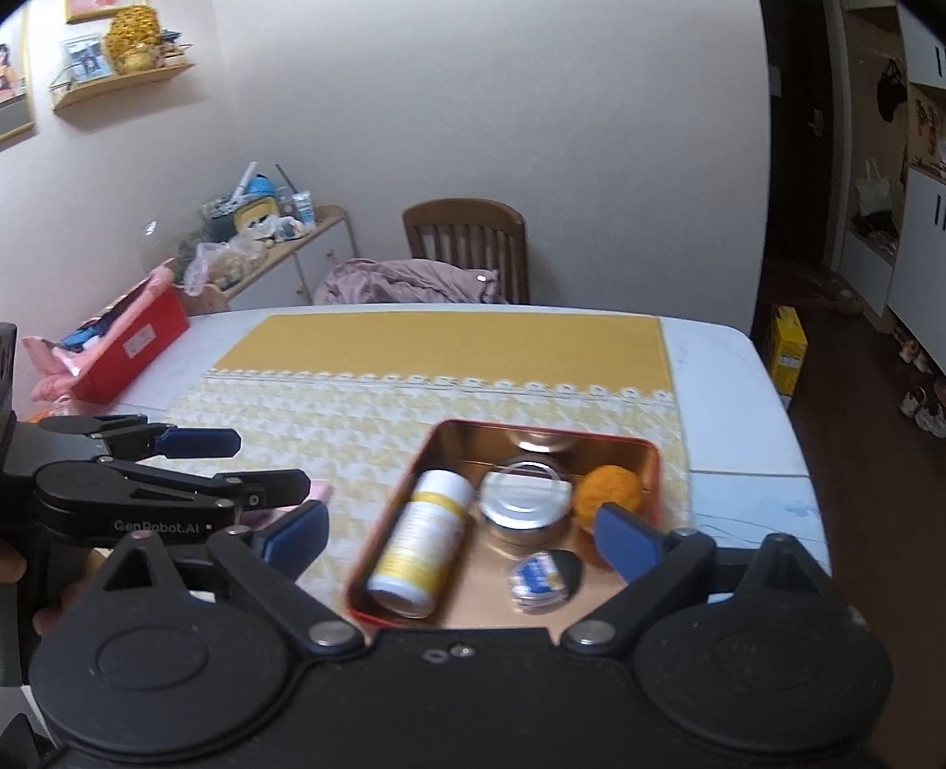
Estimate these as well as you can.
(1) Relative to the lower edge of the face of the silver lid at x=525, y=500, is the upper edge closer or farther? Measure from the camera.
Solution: Farther.
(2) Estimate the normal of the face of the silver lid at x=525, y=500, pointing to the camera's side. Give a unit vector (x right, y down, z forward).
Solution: x=-0.13, y=-0.75, z=-0.65
